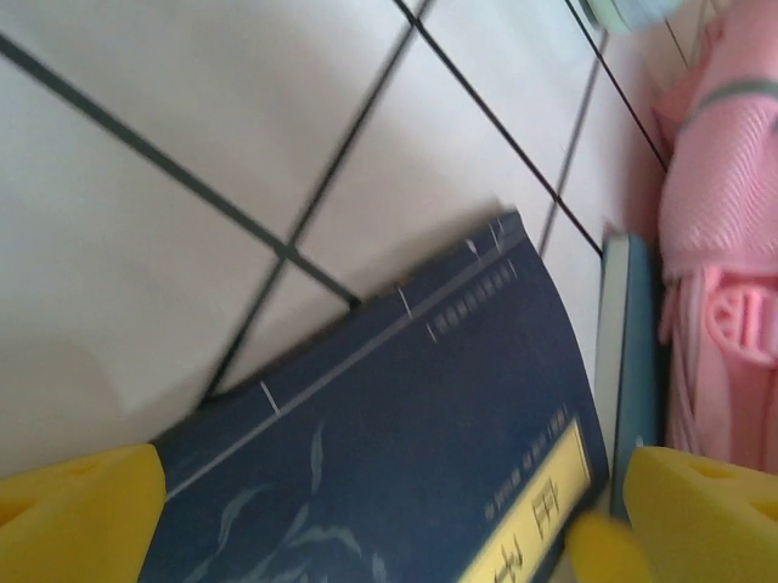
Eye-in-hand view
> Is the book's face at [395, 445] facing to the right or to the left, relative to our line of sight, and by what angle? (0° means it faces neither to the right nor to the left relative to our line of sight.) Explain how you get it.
Normal (right, down, forward): x=0.62, y=-0.13, z=-0.77
Result: to the right by 39 degrees
